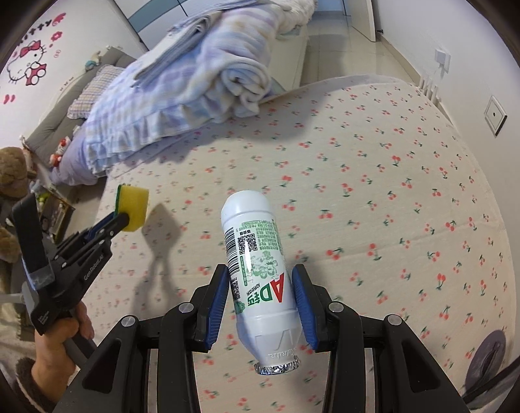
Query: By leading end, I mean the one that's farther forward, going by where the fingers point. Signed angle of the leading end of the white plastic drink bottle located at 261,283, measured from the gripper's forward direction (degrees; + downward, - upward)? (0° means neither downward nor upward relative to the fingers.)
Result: -45
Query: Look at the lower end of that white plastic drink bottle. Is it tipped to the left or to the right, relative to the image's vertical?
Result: To the right.
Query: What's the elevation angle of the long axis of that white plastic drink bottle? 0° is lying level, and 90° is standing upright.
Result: 1 degree.
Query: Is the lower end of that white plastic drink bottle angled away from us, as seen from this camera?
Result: No.
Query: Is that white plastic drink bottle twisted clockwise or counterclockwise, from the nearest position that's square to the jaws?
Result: Counterclockwise.
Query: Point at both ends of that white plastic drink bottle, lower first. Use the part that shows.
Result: 281,373 and 243,190
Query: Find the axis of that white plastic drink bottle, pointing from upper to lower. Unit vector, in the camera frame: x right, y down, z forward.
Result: (0.19, 0.82, -0.54)
